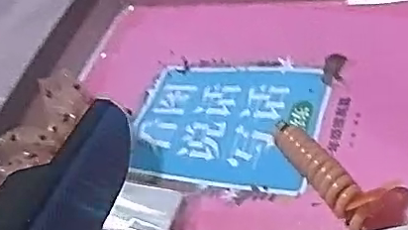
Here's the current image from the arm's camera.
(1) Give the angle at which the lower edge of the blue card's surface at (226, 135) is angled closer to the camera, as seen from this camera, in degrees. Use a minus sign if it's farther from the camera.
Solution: 35
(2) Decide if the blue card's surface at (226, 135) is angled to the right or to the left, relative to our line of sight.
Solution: To the left
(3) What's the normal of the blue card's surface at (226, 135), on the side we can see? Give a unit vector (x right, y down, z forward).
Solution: (-0.39, -0.56, -0.73)
